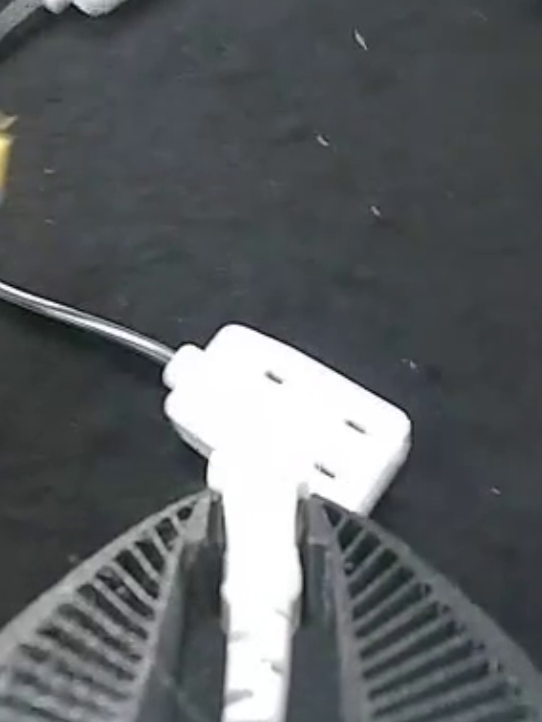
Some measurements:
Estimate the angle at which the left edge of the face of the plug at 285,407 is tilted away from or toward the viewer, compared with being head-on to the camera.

away by 6 degrees

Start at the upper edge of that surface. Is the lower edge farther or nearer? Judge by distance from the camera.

nearer

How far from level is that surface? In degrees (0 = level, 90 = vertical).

5 degrees

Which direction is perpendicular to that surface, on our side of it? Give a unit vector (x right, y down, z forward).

x=-0.11, y=-0.42, z=-0.90

